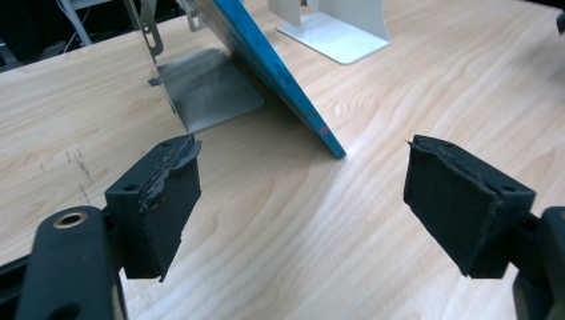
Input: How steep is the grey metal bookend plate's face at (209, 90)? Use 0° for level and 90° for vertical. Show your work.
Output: Normal (right, down, forward): x=-0.02, y=-0.66, z=-0.75
Up: x=-0.02, y=-0.67, z=-0.74
Result: 1°
